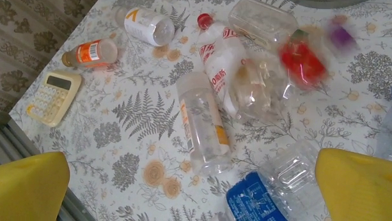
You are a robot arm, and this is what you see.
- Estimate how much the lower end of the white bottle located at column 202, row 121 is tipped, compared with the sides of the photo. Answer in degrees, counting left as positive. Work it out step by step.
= Ends: lower column 214, row 174; upper column 190, row 72
Result: -13
